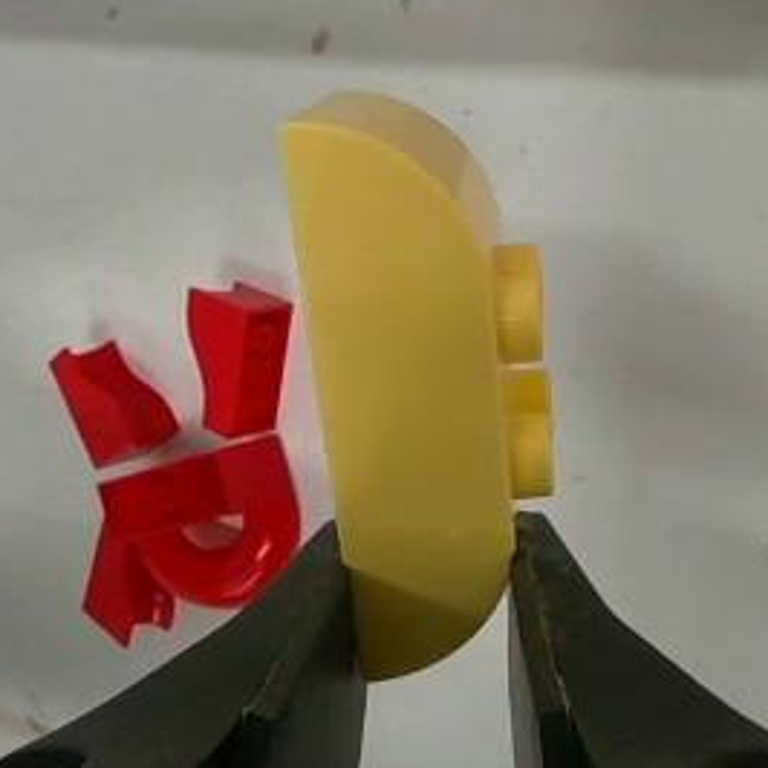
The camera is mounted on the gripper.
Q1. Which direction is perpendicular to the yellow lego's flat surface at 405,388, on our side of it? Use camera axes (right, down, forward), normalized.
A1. [-0.13, 0.35, -0.93]

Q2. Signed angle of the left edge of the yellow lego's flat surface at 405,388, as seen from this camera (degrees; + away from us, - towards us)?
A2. 7

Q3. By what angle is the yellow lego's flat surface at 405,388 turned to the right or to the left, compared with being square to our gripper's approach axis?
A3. 3° left

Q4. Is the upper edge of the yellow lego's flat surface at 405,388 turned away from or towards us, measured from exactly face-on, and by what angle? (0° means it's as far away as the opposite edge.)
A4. 21° towards

